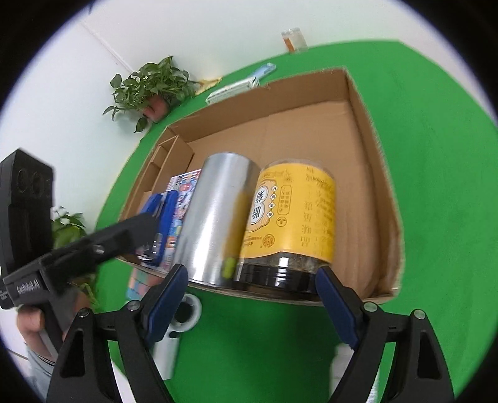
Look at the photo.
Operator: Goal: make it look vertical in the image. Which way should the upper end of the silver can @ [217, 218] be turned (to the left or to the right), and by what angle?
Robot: Turn it 16 deg left
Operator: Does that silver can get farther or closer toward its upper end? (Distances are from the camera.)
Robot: Farther
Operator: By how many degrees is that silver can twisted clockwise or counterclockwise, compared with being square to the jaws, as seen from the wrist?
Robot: 15 deg CW
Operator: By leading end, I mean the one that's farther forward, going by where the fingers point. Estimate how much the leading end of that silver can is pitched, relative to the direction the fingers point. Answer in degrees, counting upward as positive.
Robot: 50
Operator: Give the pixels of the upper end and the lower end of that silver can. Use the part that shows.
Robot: [237, 154] and [199, 283]
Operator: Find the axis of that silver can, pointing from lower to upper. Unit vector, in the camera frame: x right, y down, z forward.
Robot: [0.20, -0.86, 0.47]
